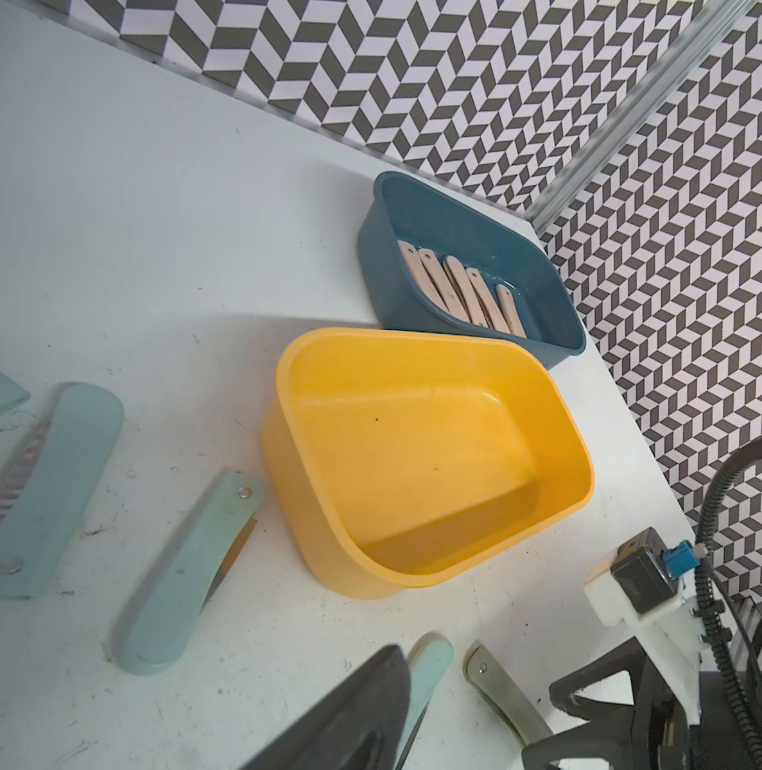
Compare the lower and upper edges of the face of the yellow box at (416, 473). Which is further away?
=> upper
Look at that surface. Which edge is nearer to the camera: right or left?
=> left
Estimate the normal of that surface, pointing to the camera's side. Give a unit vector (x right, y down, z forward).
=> x=0.45, y=-0.52, z=-0.73
